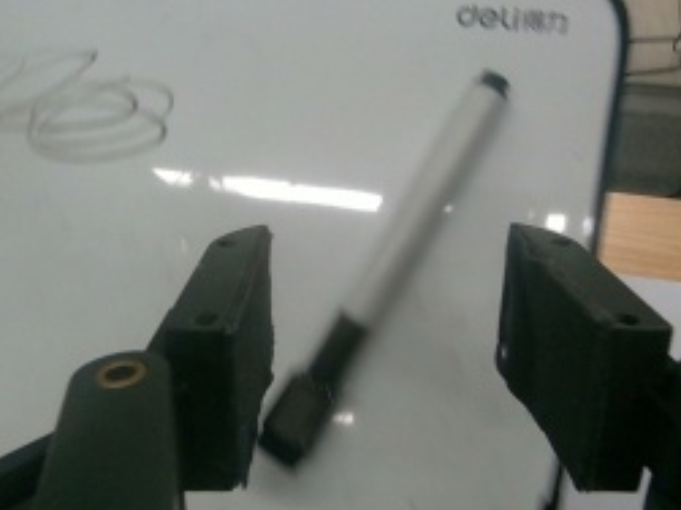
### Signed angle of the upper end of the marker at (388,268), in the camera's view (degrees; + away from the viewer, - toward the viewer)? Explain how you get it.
Ends: upper (498,75); lower (277,461)
Axis, lower to upper (right, down, forward): [0.50, -0.87, -0.03]
Result: 0

